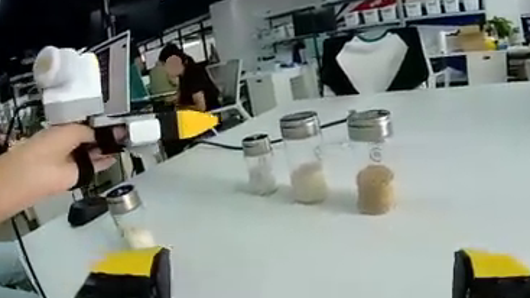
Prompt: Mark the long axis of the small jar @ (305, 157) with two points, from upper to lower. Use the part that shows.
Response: (299, 112) and (311, 203)

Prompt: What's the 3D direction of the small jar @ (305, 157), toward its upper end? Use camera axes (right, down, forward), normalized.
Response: (-0.15, -0.95, -0.28)

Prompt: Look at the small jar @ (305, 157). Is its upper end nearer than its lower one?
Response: yes

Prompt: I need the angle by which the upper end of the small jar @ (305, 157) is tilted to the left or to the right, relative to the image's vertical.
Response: to the left by 7°

